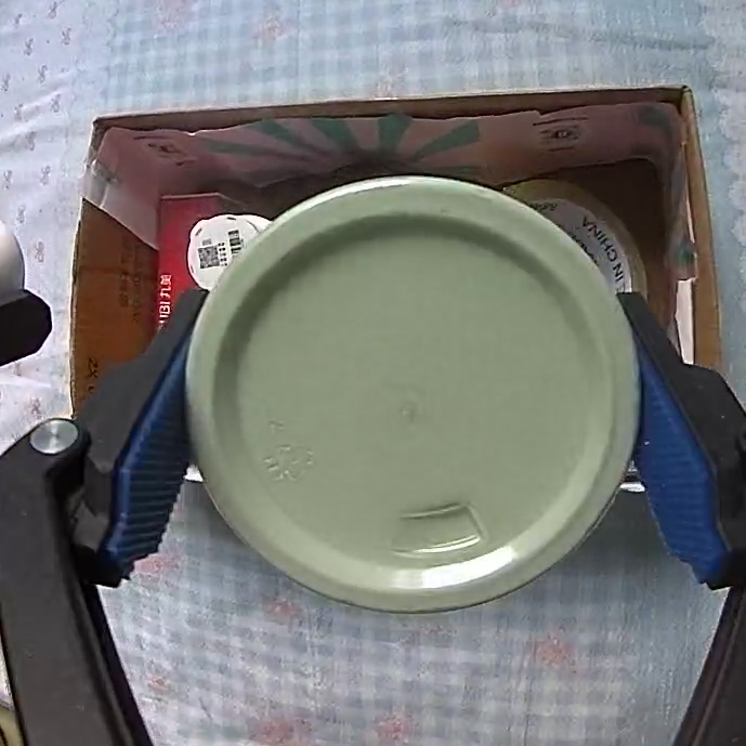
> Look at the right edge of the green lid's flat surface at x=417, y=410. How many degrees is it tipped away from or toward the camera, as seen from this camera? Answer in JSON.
{"direction": "toward", "degrees": 4}
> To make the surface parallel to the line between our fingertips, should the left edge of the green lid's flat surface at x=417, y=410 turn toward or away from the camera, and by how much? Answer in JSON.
{"turn": "toward", "degrees": 5}
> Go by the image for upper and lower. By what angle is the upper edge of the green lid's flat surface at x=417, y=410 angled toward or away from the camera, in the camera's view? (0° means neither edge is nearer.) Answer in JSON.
{"direction": "toward", "degrees": 11}
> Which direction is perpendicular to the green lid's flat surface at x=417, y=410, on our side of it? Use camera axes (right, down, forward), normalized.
(-0.13, 0.13, -0.98)
